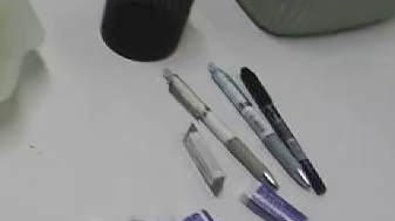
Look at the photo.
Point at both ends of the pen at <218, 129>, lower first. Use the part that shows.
<276, 188> and <162, 72>
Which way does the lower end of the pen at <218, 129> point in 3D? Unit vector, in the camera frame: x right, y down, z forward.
[0.64, 0.66, -0.39]
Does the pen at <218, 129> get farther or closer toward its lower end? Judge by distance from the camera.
Closer.
